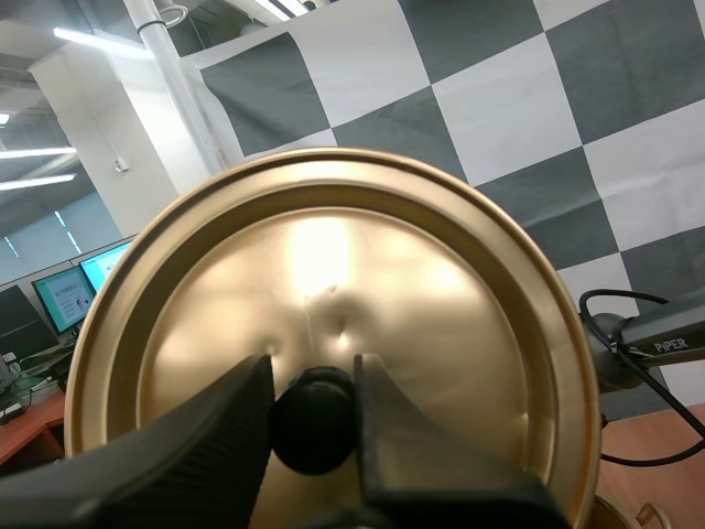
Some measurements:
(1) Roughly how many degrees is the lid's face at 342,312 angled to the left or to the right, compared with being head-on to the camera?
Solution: 6° left
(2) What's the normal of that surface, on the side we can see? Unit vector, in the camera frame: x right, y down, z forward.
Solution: (-0.07, -0.16, -0.99)
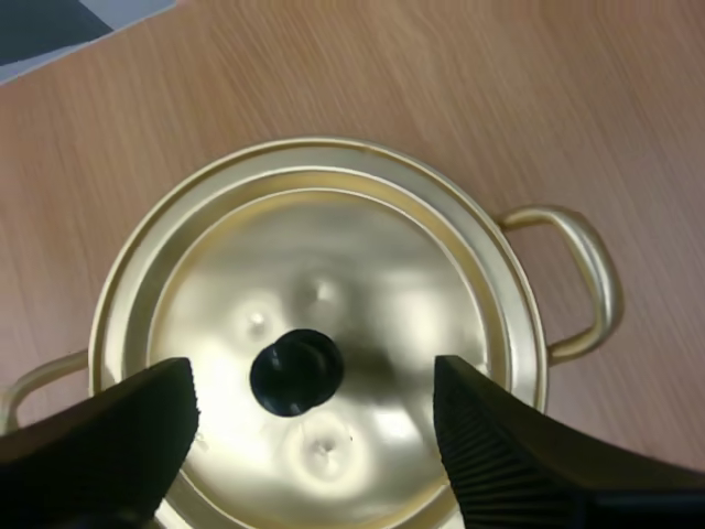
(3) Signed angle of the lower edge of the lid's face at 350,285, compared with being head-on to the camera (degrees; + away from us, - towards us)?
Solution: -2
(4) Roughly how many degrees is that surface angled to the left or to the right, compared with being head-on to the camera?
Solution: 10° left
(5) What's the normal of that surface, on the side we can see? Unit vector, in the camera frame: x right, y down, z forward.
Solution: (-0.16, -0.08, -0.98)
